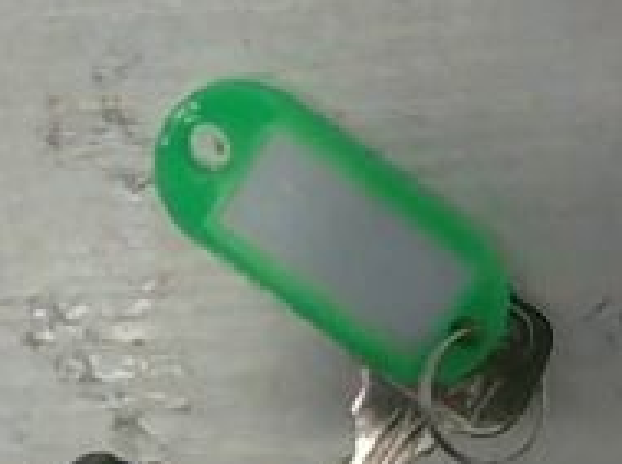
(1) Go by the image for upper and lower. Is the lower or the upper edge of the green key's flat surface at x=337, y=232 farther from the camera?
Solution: Lower
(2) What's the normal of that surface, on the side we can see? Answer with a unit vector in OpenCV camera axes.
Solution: x=-0.23, y=0.27, z=-0.94
